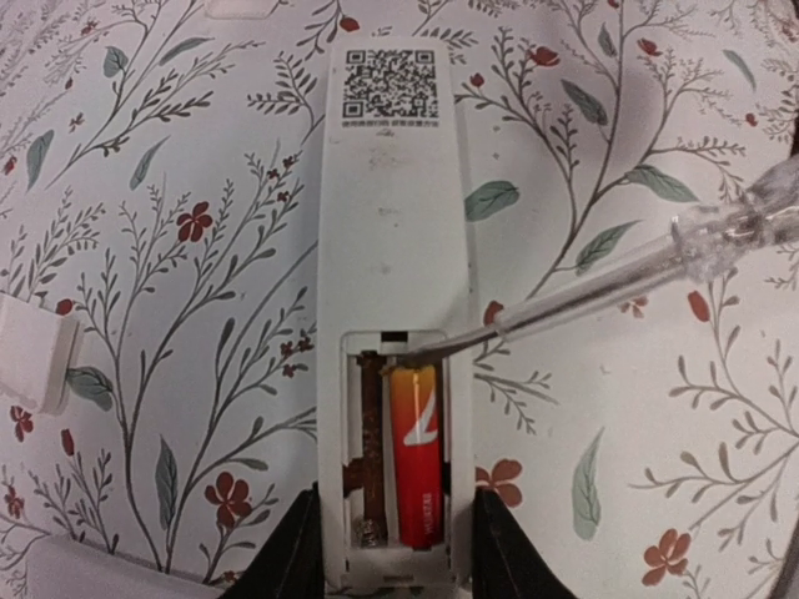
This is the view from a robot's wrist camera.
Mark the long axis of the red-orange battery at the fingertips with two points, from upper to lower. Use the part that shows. x=410, y=367 and x=422, y=548
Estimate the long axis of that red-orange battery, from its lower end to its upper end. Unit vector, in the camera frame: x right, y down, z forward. x=-0.07, y=-0.98, z=0.16
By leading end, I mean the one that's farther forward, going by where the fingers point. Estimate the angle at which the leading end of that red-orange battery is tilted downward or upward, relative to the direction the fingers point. 55° upward
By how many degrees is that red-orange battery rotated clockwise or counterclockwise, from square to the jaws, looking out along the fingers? 4° counterclockwise
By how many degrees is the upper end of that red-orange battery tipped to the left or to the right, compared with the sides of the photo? 4° to the left
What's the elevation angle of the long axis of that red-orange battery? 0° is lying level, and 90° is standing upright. 5°
